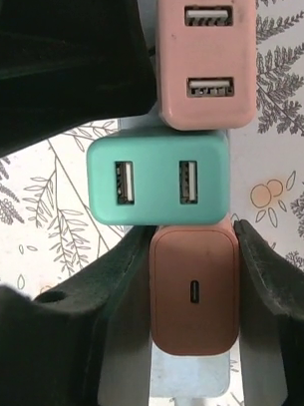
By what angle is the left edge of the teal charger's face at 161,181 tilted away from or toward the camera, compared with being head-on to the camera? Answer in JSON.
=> {"direction": "away", "degrees": 8}
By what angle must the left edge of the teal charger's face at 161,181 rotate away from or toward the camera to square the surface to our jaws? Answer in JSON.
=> {"turn": "toward", "degrees": 2}
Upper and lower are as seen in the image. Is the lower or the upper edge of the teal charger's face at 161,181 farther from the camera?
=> The lower edge
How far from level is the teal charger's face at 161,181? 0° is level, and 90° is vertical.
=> 1 deg
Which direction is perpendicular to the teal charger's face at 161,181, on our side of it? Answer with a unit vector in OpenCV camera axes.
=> (-0.16, 0.25, -0.96)
